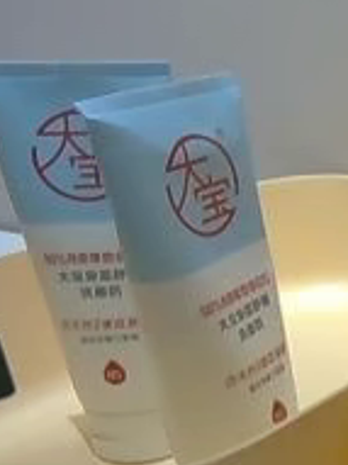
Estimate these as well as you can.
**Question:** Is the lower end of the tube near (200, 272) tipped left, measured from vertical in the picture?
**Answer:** No

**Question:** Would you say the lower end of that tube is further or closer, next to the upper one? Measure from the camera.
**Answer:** Further

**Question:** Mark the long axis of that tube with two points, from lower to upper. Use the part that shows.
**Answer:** (251, 448) and (147, 85)

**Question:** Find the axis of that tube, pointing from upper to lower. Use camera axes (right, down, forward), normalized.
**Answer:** x=0.23, y=0.96, z=0.17

